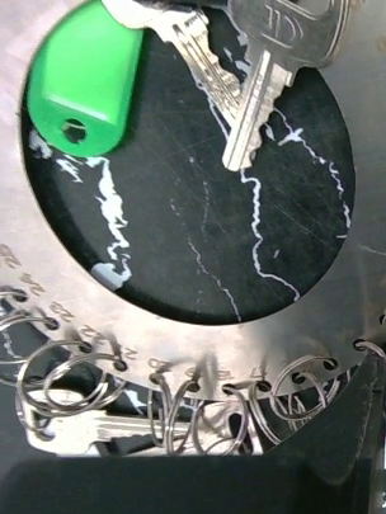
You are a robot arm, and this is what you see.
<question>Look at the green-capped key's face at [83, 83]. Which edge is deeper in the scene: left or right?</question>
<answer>Left</answer>
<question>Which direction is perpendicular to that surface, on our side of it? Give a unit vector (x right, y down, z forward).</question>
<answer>(-0.33, 0.30, -0.89)</answer>
